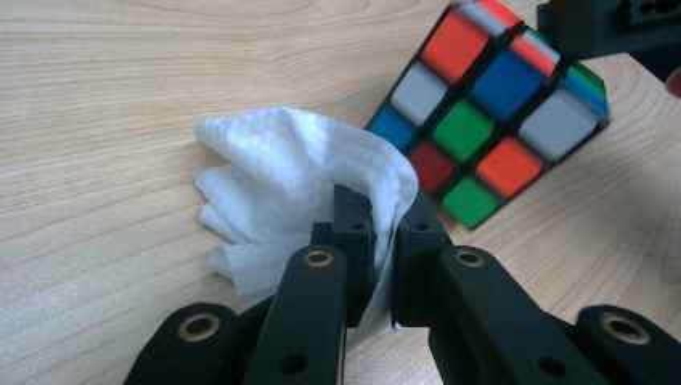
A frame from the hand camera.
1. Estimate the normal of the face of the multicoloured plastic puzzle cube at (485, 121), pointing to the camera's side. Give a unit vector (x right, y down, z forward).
(-0.47, 0.41, -0.78)
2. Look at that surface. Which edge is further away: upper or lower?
the lower edge
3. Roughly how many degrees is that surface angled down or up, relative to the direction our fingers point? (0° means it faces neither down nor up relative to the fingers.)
down by 10 degrees
